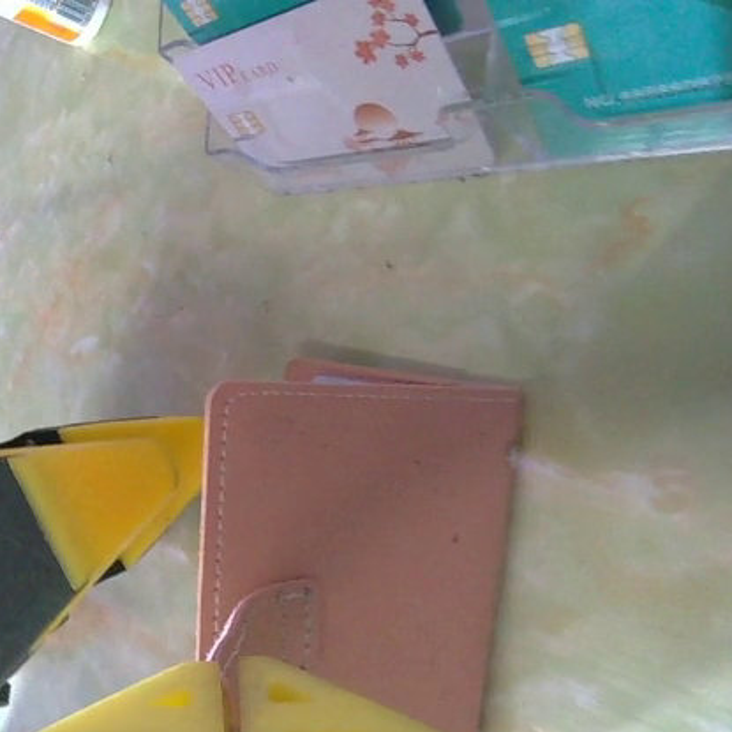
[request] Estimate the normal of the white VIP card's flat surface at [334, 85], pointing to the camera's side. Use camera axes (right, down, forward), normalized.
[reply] x=-0.44, y=0.81, z=-0.38
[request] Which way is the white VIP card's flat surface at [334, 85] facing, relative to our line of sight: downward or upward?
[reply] downward
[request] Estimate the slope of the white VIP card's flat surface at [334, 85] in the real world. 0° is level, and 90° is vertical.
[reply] 59 deg
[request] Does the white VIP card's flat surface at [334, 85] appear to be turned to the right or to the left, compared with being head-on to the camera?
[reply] to the left
